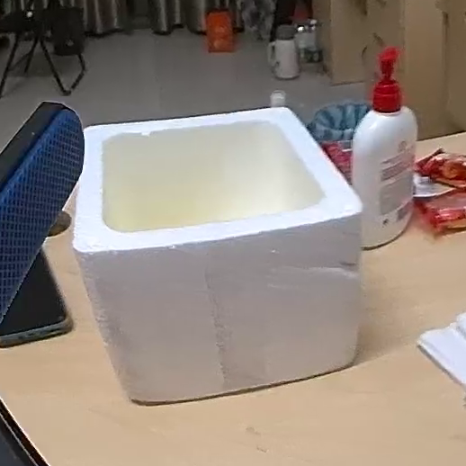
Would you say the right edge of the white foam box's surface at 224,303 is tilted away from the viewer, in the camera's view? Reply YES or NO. YES
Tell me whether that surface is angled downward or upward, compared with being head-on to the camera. down
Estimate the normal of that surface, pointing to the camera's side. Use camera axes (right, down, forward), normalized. x=0.20, y=0.59, z=-0.78
